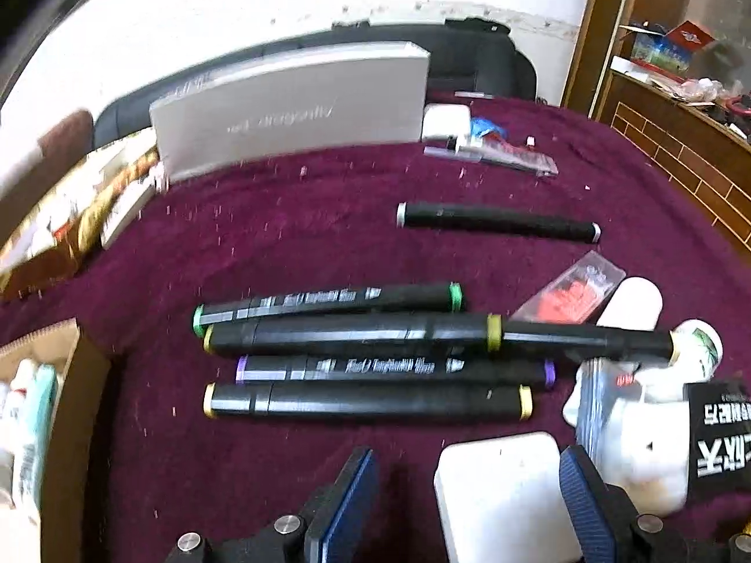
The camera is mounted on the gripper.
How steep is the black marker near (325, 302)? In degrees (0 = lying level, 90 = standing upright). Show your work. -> Ends: left (191, 315); right (462, 296)
Axis, right to left (right, down, forward): x=-1.00, y=0.04, z=0.00
Up: x=-0.07, y=-0.72, z=-0.69
Result: 2°
